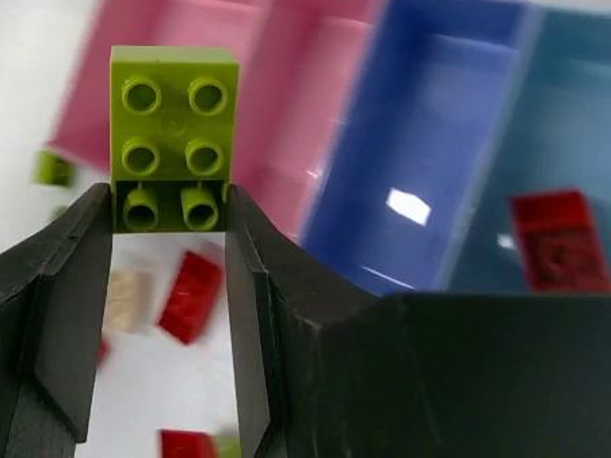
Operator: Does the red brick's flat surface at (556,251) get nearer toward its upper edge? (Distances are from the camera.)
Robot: no
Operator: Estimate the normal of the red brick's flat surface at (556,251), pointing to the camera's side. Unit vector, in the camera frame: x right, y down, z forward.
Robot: (-0.42, -0.18, -0.89)
